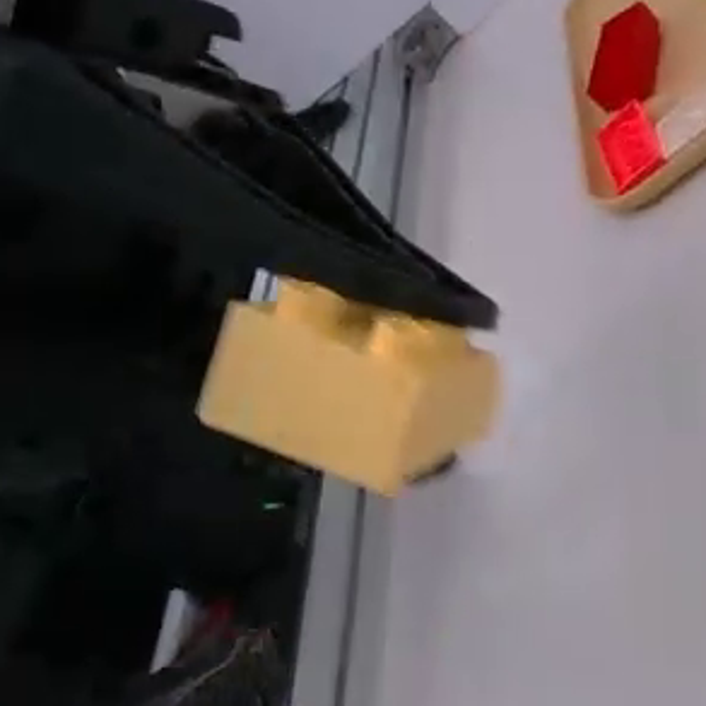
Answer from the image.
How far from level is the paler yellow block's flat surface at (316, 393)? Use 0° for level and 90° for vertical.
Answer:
53 degrees
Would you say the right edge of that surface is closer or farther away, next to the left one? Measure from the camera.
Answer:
closer
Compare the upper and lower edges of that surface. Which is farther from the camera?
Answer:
the lower edge
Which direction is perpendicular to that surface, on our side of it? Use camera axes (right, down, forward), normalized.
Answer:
[-0.44, 0.17, -0.88]
